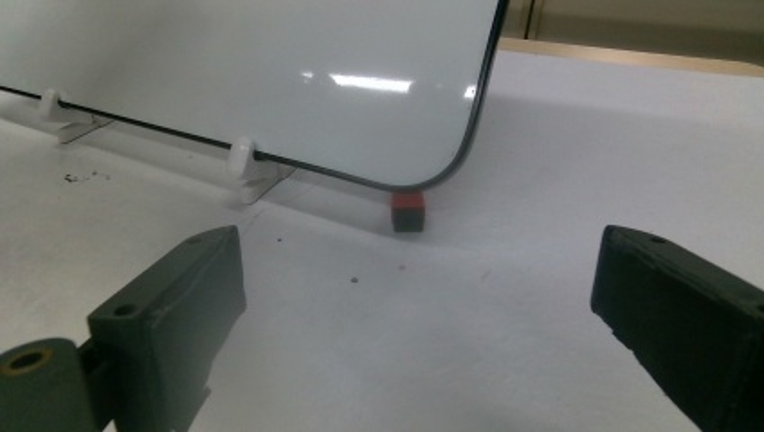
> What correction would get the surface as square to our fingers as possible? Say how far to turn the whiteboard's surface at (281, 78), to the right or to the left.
Turn it 22 degrees to the right.
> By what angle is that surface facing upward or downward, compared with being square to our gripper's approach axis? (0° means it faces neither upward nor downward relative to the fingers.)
17 degrees upward.
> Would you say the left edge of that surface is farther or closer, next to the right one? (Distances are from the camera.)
Farther.
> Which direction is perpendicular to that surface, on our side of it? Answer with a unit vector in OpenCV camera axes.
x=-0.35, y=0.01, z=-0.93
